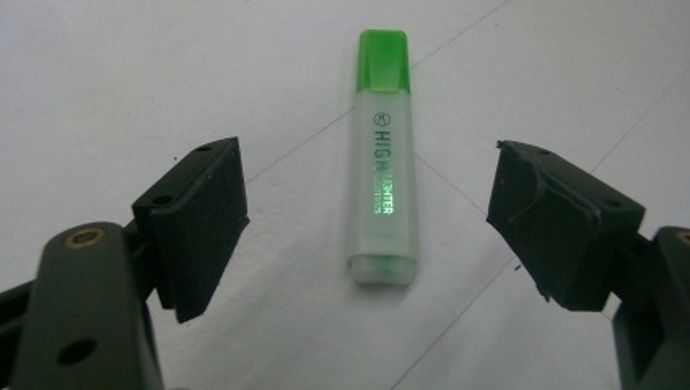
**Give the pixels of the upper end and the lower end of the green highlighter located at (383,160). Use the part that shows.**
(382,29) and (384,284)

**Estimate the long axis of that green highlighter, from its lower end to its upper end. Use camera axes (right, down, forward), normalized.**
(0.04, -0.89, 0.45)

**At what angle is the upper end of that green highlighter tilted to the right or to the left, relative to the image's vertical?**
1 degree to the left

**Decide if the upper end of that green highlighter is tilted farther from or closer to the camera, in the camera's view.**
farther from the camera

